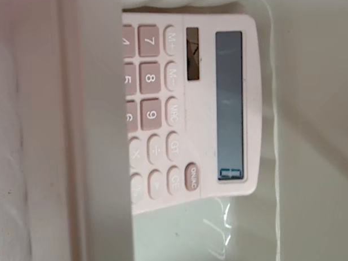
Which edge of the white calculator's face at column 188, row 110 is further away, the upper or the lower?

the lower edge

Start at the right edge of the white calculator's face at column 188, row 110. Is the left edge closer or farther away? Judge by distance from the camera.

closer

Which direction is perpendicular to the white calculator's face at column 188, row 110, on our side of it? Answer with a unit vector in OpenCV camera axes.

x=0.58, y=0.16, z=-0.80

